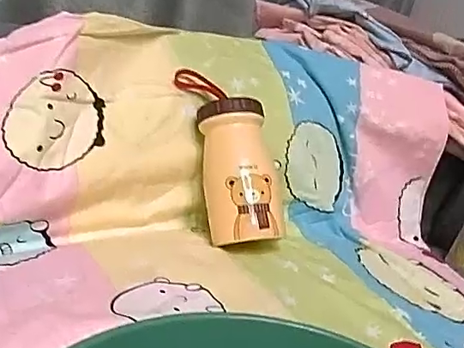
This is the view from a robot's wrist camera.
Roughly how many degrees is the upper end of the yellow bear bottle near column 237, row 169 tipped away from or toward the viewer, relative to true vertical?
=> Away by 34 degrees
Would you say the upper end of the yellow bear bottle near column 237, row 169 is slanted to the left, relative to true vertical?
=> Yes
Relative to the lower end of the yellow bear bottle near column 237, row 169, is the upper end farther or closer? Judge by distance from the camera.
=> Farther
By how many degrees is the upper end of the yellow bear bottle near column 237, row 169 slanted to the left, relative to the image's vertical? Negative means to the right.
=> 6
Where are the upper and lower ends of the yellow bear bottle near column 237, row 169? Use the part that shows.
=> column 229, row 94 and column 244, row 246
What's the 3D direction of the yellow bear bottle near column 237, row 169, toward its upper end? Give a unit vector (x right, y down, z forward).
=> x=-0.09, y=-0.95, z=0.31
